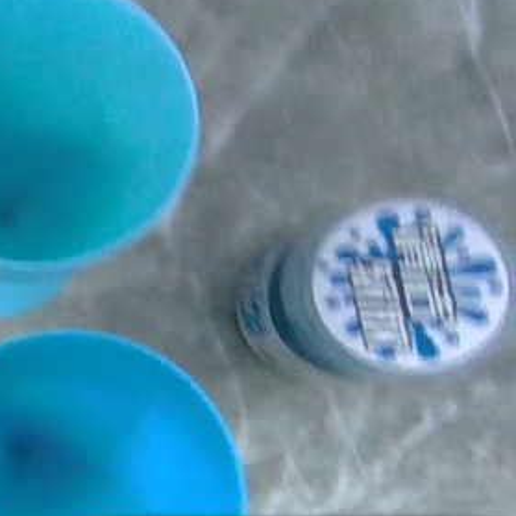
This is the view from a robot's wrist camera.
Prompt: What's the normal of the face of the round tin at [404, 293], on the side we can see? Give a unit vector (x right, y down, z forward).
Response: [0.31, -0.16, -0.94]

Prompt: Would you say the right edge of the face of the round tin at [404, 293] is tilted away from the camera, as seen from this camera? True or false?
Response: true

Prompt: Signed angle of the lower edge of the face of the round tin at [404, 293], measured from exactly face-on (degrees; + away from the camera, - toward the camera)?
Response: -8

